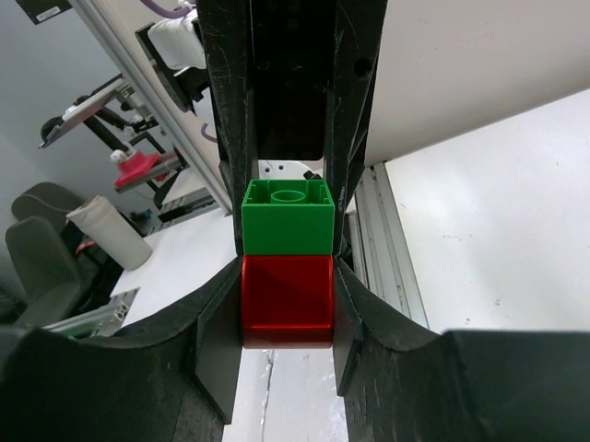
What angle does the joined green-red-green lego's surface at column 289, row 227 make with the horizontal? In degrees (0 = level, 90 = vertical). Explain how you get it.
Normal (right, down, forward): (0.01, 0.29, -0.96)
Up: (-0.44, -0.72, -0.53)
Result: 73 degrees.

